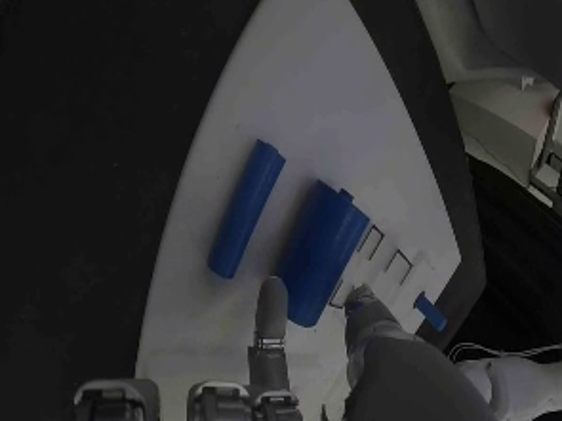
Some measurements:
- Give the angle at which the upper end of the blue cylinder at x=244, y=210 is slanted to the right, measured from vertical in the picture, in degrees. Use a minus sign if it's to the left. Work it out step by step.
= Ends: upper x=273, y=147; lower x=219, y=274
Result: 23
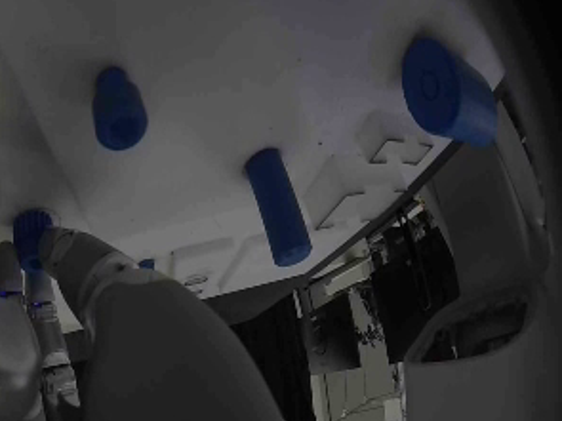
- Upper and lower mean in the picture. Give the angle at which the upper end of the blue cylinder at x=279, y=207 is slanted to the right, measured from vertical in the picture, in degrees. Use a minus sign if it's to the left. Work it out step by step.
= Ends: upper x=259, y=152; lower x=295, y=263
Result: -18
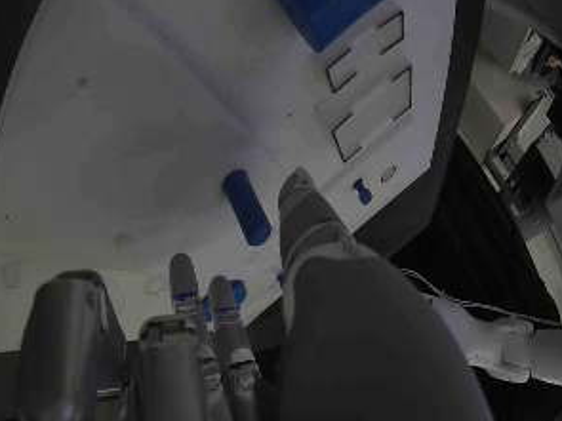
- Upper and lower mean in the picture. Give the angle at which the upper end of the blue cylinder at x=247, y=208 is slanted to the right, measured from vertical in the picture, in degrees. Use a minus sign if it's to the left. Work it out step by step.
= Ends: upper x=231, y=174; lower x=264, y=241
Result: -26
